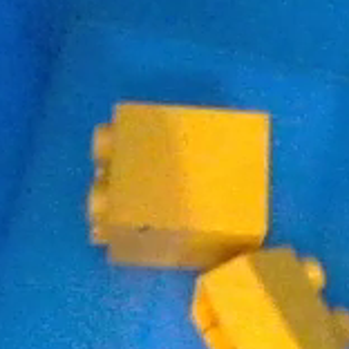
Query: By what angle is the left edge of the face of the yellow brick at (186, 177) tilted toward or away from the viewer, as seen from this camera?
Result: Toward the viewer by 4°
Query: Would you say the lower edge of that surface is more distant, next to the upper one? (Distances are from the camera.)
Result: No
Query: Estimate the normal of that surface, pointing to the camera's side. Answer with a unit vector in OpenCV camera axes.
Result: [0.05, -0.32, -0.94]
